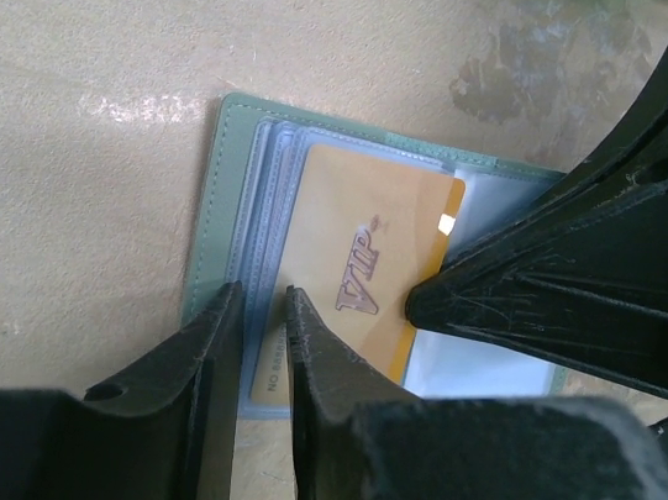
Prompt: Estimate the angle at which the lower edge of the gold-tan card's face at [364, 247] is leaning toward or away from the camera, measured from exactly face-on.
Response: 12 deg away

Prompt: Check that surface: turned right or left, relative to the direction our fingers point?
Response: right

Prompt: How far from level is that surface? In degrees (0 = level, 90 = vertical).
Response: 10 deg

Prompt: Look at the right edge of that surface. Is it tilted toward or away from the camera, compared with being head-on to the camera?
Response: away

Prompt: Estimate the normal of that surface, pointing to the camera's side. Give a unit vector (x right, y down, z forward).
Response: (0.33, 0.20, -0.92)

